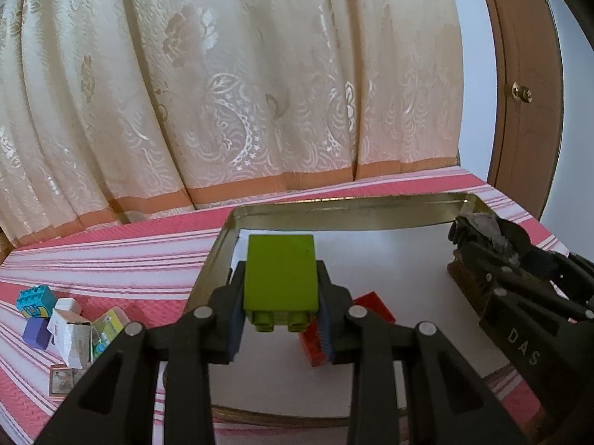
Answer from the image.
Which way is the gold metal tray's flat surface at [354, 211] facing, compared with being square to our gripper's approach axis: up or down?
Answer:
down
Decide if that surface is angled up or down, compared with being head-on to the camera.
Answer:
down
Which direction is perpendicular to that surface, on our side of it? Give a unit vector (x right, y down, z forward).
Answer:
x=-0.03, y=0.46, z=-0.89
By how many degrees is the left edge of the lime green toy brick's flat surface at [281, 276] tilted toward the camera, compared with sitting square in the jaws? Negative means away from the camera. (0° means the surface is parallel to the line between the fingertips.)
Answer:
-3
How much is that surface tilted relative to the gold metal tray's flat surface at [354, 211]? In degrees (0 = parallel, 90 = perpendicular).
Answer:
63°
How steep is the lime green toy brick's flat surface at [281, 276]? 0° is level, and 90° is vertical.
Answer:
22°
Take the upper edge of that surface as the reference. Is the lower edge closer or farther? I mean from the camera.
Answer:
closer
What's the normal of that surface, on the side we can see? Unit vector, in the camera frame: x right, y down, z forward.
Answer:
x=0.02, y=-0.59, z=-0.81
